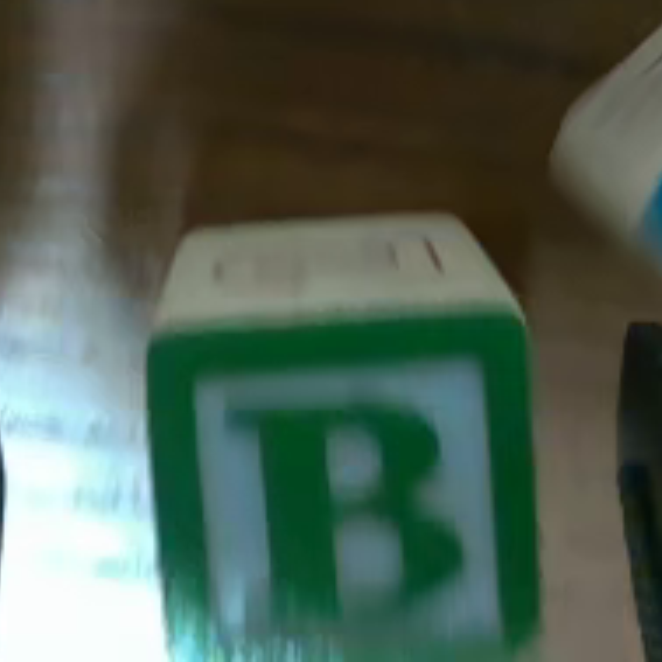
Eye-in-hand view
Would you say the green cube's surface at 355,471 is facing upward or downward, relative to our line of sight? down
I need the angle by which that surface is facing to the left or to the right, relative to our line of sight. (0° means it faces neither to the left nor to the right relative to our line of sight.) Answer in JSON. {"direction": "right", "degrees": 5}
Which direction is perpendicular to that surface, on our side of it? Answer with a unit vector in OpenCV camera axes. (0.06, 0.31, -0.95)
